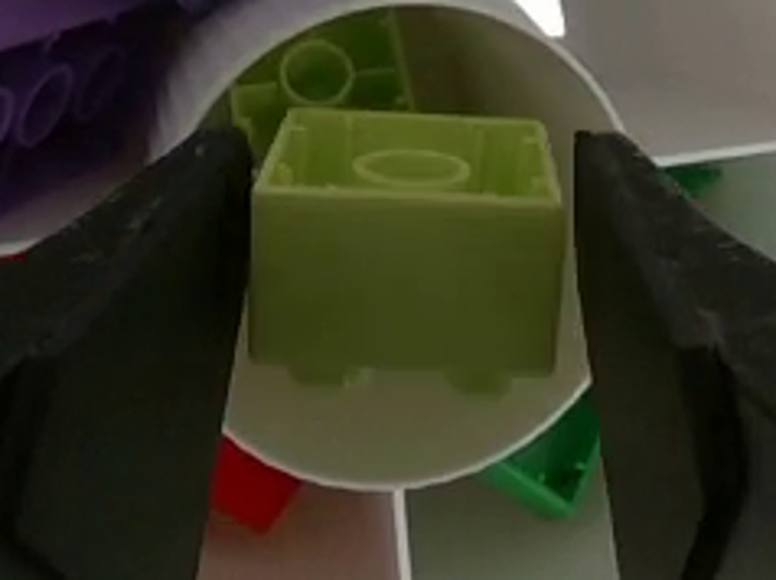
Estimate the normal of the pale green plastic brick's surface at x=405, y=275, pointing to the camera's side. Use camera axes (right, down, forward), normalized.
x=-0.07, y=0.44, z=-0.90
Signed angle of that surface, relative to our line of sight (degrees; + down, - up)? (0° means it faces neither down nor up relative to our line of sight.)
25
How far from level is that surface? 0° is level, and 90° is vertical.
17°
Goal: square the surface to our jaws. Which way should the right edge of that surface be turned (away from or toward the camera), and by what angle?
turn it away from the camera by 1°
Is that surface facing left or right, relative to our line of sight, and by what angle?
left by 3°
